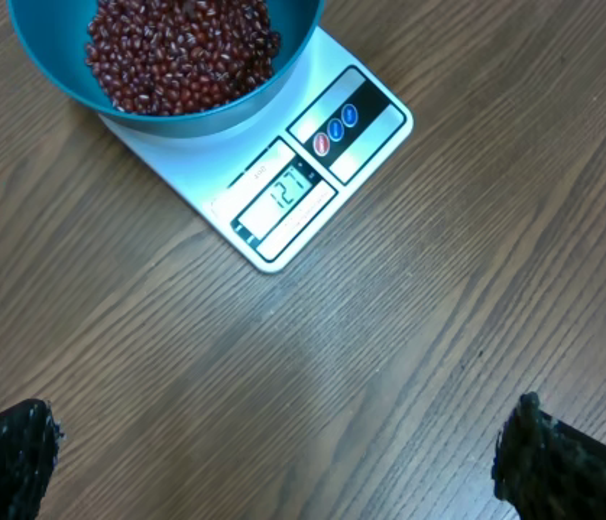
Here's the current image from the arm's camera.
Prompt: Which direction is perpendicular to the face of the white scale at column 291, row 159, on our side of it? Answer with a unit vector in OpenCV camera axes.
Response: (0.12, -0.08, -0.99)

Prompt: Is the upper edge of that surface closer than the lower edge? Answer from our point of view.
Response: No.

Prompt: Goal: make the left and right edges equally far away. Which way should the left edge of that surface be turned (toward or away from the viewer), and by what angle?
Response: Turn it away from the viewer by 6°.

